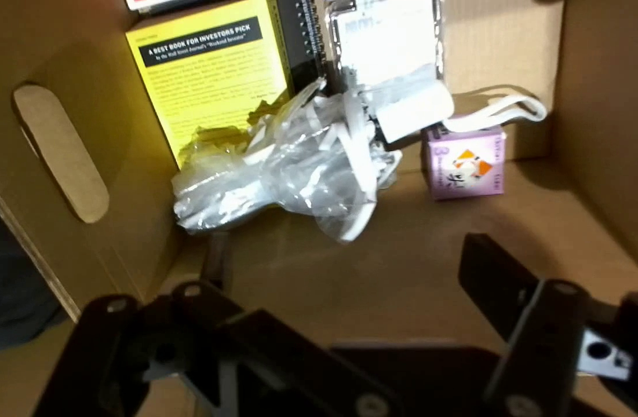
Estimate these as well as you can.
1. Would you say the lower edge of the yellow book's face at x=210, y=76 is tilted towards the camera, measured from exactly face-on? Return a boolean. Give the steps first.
Normal (right, down, forward): x=-0.04, y=0.57, z=-0.82
Result: false
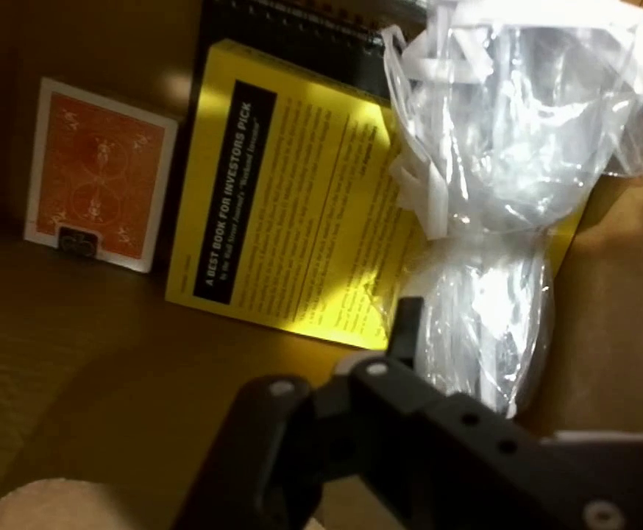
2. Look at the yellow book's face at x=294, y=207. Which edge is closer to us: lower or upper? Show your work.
Normal (right, down, forward): x=-0.09, y=0.37, z=-0.93
Result: upper
